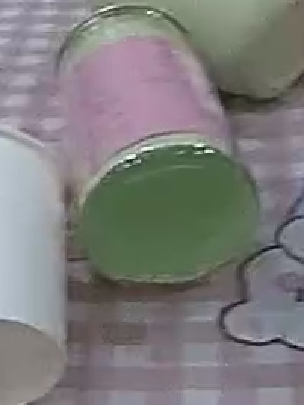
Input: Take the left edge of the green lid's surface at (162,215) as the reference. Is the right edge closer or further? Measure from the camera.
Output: further
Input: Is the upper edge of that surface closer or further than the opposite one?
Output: closer
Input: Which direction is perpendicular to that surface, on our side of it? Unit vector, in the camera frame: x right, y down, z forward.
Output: x=0.14, y=0.51, z=-0.85
